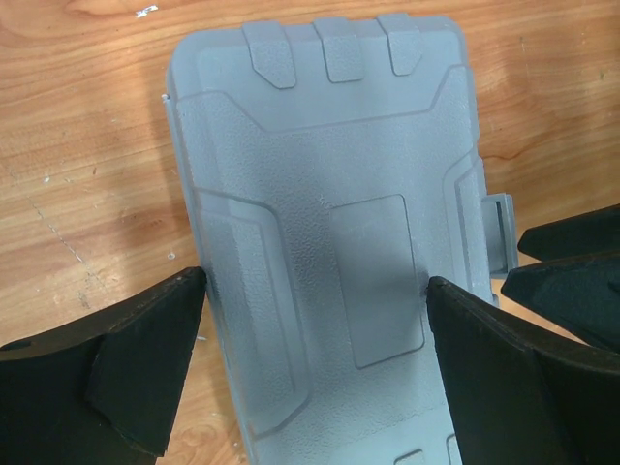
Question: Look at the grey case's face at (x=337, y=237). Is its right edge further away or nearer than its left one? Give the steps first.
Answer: Normal (right, down, forward): x=0.27, y=0.07, z=-0.96
Result: further away

